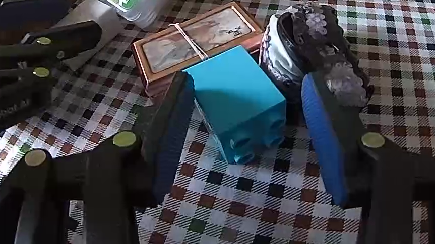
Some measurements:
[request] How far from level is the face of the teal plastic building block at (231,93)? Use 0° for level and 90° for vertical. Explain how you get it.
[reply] Normal (right, down, forward): (-0.18, -0.49, -0.85)
Up: (-0.15, -0.50, -0.86)
Result: 2 degrees
